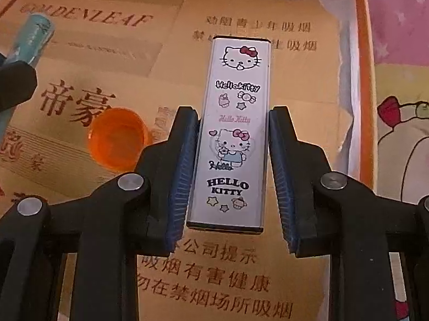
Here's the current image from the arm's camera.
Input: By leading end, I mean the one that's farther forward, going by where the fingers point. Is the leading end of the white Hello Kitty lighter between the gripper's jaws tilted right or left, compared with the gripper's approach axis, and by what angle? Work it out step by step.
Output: Ends: upper (240, 36); lower (225, 232)
Axis, lower to upper (right, down, forward): (0.09, -0.95, 0.29)
Fingers: (0.05, -0.60, 0.80)
Result: right by 5°
